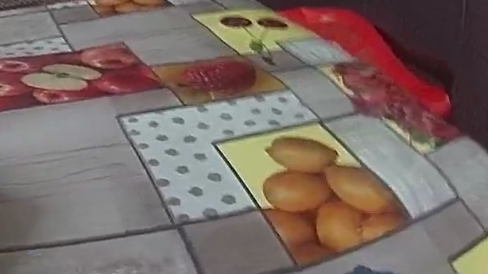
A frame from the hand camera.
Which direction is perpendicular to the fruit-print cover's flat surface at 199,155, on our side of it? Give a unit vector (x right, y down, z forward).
[0.14, -0.86, -0.49]

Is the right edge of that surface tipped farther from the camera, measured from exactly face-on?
Yes.

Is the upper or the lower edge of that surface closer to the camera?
The lower edge.

